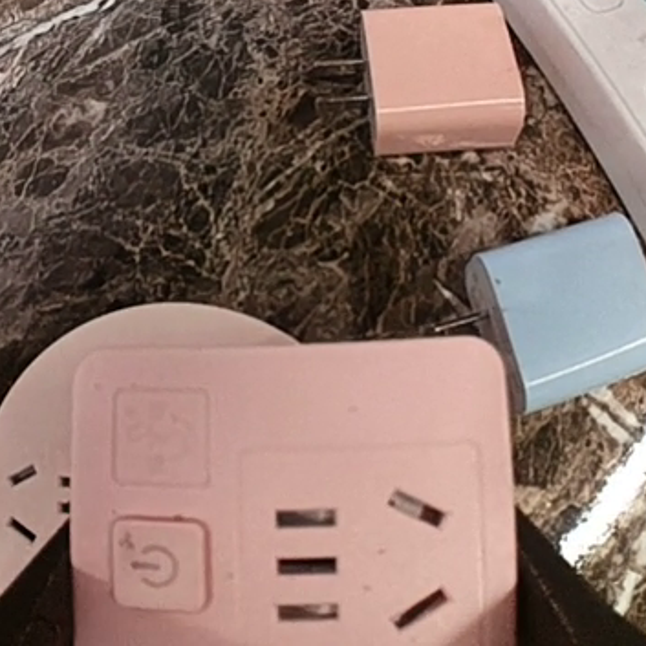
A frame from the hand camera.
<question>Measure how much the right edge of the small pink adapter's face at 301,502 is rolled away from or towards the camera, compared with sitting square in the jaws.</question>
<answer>towards by 1 degree</answer>
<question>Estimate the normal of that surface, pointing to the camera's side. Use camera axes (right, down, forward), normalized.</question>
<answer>[0.02, -0.20, -0.98]</answer>
